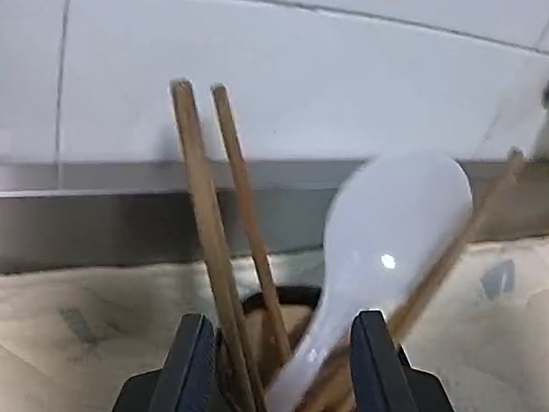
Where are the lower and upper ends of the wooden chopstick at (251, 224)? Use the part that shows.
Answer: (286, 363) and (218, 84)
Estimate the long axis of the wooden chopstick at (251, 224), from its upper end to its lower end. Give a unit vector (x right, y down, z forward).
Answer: x=0.23, y=0.96, z=0.15
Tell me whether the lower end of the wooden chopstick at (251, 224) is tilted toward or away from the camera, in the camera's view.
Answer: away from the camera
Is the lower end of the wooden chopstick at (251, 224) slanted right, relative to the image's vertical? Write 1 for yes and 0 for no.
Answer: 1
